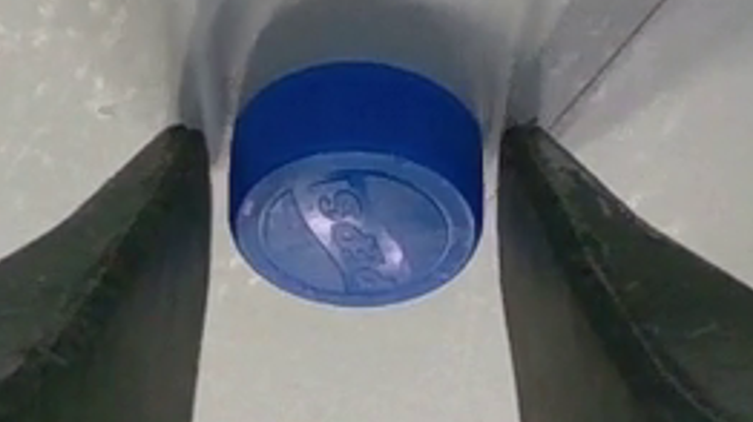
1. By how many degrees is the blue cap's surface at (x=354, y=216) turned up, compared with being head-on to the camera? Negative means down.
-47
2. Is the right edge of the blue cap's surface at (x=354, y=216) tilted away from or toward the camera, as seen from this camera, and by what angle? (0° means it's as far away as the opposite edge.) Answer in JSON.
{"direction": "toward", "degrees": 1}
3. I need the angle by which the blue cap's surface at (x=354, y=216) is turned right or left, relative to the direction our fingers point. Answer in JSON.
{"direction": "left", "degrees": 1}
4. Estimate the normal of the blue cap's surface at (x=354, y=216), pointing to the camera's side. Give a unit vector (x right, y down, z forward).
x=0.00, y=0.73, z=-0.68
